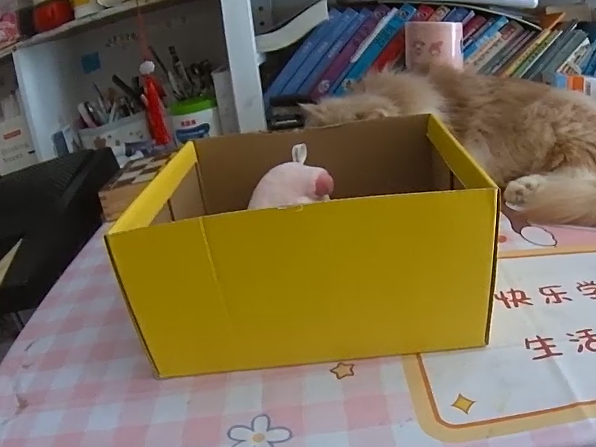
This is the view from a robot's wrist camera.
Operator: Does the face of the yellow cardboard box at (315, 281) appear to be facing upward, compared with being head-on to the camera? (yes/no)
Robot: No.
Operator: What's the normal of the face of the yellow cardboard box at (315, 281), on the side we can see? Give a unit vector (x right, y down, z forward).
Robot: (-0.05, 0.42, -0.91)
